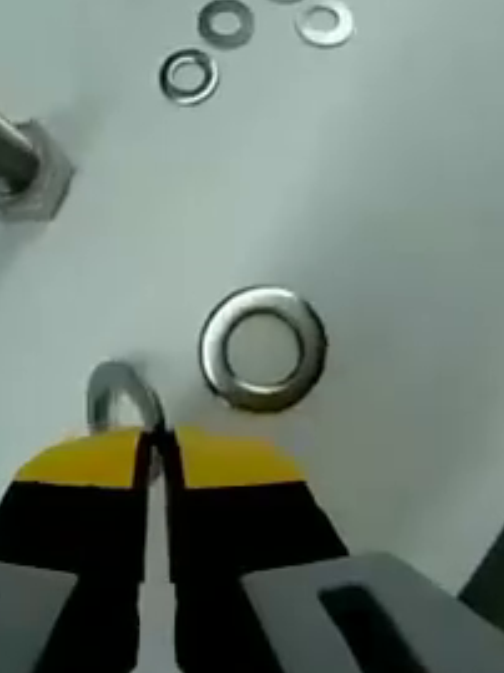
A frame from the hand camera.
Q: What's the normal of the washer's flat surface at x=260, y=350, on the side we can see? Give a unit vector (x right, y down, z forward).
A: (0.00, 0.02, -1.00)
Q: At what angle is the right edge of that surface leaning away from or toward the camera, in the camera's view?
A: 1° away from the camera
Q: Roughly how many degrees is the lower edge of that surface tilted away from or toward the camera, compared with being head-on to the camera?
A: 3° away from the camera
